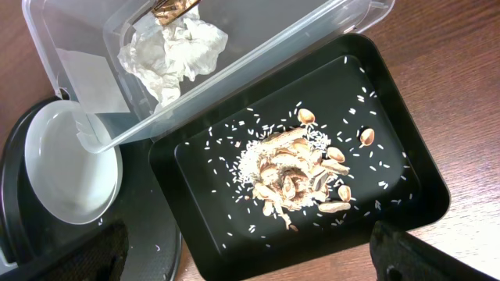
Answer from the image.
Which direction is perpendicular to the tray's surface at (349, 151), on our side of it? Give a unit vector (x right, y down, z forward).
(-0.30, 0.08, -0.95)
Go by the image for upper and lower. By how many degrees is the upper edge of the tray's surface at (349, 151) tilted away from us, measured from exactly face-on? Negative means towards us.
-7
